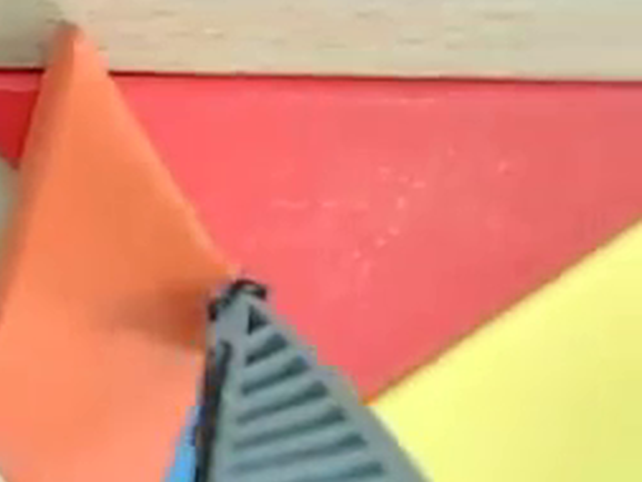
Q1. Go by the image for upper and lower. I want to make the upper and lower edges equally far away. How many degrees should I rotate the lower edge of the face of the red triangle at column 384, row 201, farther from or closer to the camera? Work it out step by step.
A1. Normal (right, down, forward): (0.31, 0.46, -0.83)
Result: turn it 27° closer to the camera

